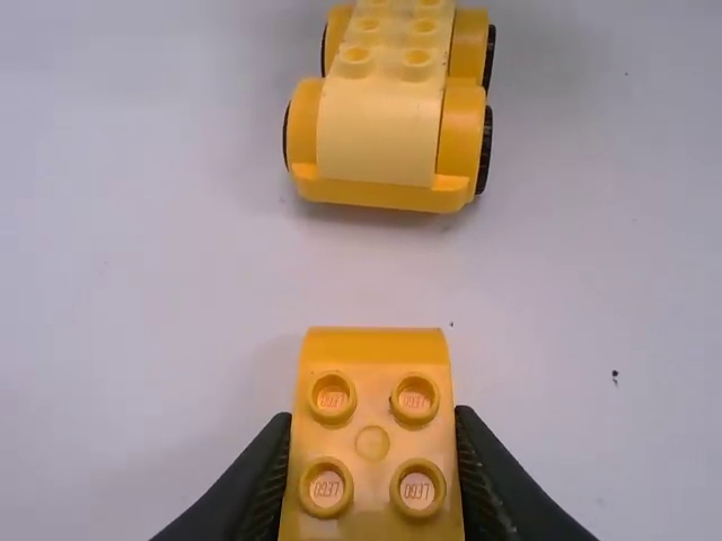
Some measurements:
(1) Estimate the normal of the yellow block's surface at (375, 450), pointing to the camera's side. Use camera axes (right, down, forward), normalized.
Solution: x=-0.03, y=-0.56, z=-0.83
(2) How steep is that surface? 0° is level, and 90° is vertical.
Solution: 2 degrees
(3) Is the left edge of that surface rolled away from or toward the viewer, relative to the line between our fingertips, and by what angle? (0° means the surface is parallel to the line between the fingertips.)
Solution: 0 degrees
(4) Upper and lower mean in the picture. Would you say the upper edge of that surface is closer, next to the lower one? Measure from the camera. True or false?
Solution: false
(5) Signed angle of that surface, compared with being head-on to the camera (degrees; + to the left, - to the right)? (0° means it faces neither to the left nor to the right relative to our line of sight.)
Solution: 0
